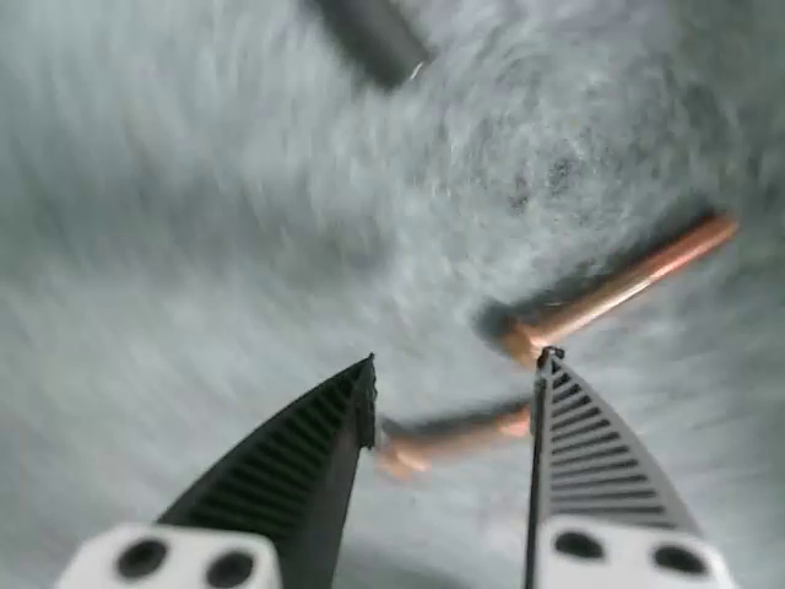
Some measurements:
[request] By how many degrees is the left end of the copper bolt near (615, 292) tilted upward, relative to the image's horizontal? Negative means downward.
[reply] -31
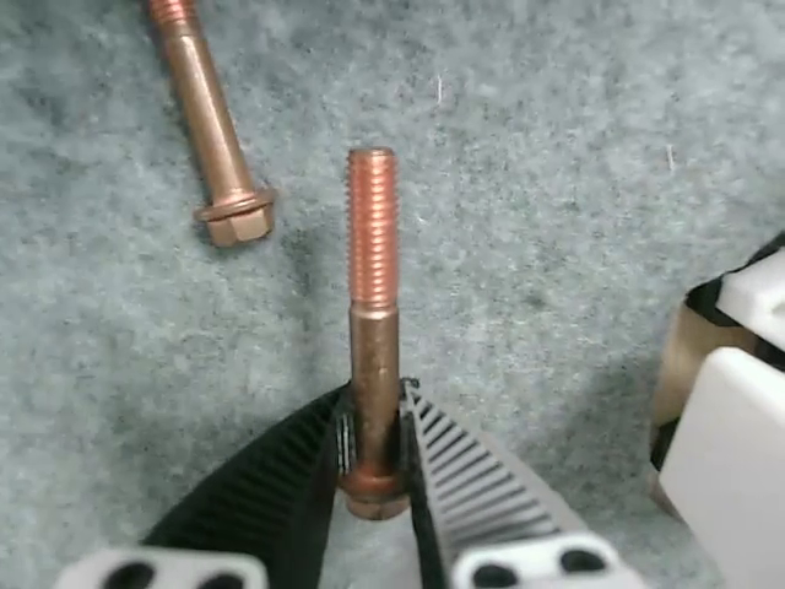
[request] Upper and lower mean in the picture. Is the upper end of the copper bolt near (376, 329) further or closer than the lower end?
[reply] Closer
